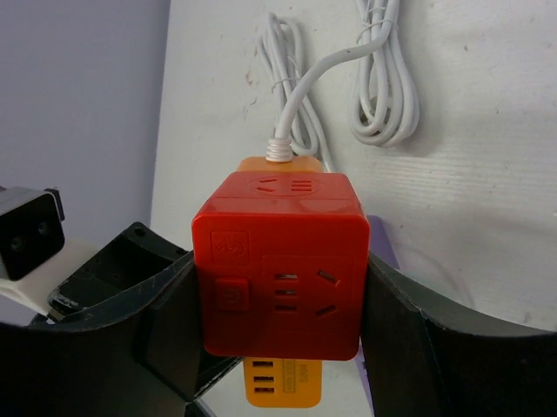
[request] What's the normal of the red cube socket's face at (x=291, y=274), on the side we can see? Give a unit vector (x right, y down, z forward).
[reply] (-0.10, 0.29, -0.95)
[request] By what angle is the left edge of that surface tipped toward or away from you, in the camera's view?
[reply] 4° away.
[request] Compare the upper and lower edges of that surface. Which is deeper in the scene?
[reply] Lower.
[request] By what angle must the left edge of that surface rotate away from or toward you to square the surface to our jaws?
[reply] Turn it 4° toward me.
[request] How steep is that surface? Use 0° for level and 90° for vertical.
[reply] 47°.
